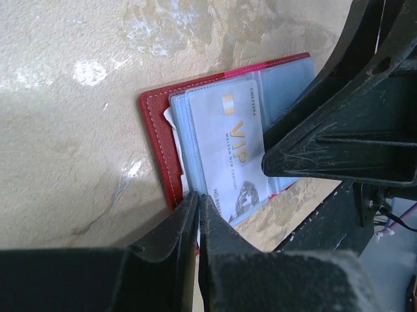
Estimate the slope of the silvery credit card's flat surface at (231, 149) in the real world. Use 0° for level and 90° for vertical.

1°

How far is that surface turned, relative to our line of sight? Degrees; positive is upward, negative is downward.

-6

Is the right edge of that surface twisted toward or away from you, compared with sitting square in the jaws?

away from me

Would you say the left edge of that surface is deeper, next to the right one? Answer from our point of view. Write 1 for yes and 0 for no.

0

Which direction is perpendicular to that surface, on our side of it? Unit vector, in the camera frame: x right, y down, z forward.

(0.61, 0.09, -0.79)

